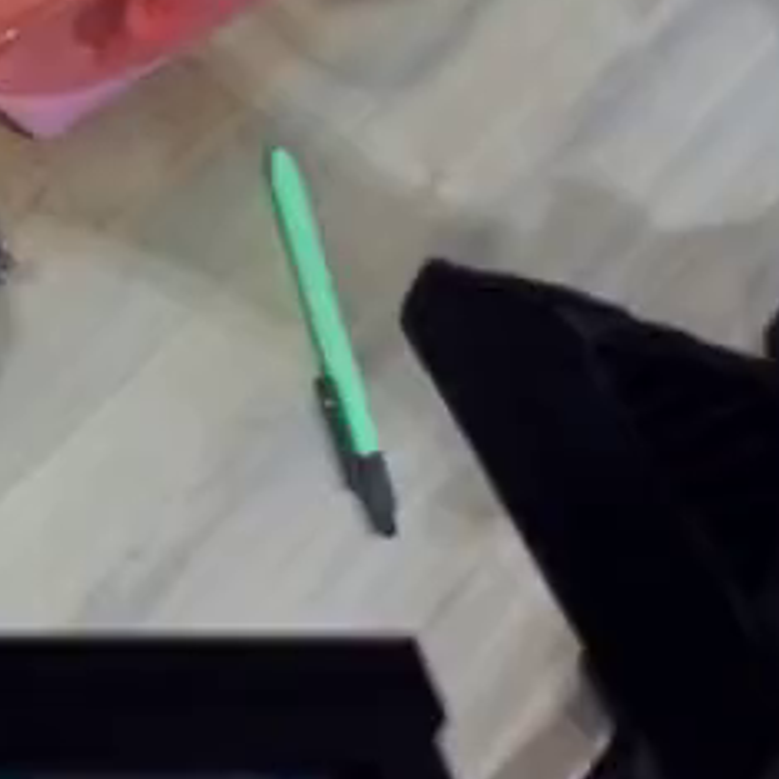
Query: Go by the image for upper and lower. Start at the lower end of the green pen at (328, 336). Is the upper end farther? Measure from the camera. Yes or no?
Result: No
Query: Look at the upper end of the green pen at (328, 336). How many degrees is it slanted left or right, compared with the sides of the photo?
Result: 15° left
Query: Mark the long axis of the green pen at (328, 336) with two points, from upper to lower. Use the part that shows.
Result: (278, 147) and (380, 537)
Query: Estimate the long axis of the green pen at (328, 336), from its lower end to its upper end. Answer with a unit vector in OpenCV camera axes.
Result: (-0.20, -0.92, -0.35)
